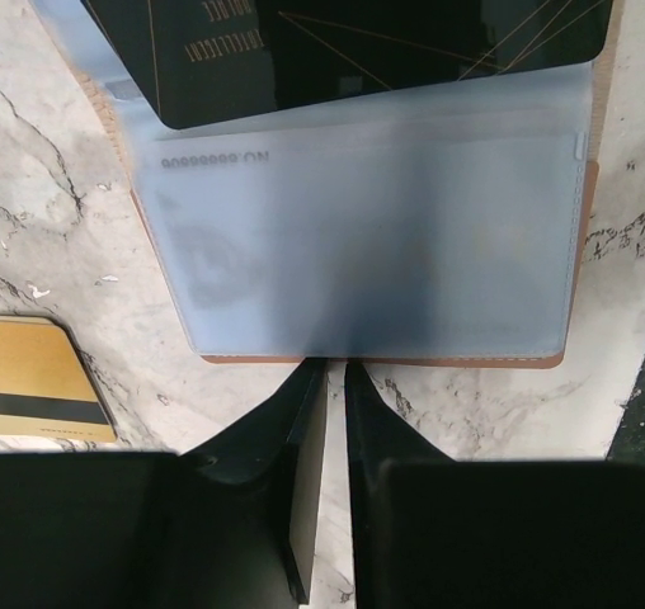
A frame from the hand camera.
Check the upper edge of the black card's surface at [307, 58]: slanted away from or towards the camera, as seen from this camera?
towards
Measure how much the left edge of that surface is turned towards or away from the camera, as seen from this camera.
away by 10 degrees
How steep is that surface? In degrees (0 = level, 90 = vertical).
8 degrees
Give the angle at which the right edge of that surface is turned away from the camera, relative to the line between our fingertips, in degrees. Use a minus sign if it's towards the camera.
-5
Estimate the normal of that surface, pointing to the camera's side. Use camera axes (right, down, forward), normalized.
(-0.13, 0.72, -0.68)
